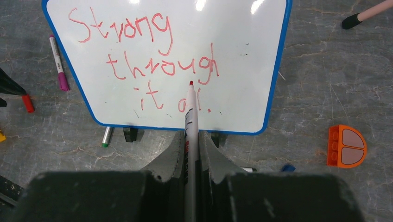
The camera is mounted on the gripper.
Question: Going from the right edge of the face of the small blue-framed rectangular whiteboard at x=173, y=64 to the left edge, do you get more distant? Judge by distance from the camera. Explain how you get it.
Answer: Normal (right, down, forward): x=-0.15, y=0.59, z=-0.79
Result: yes

